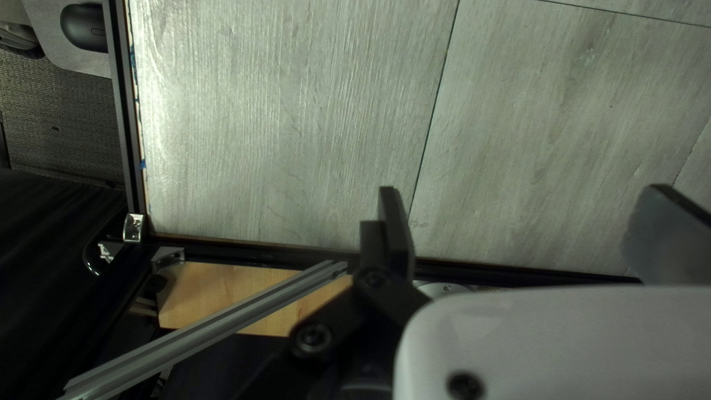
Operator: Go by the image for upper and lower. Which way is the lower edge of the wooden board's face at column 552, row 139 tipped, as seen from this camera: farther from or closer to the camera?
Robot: farther from the camera
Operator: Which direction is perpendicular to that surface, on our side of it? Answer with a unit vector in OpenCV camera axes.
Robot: x=0.04, y=0.46, z=-0.89
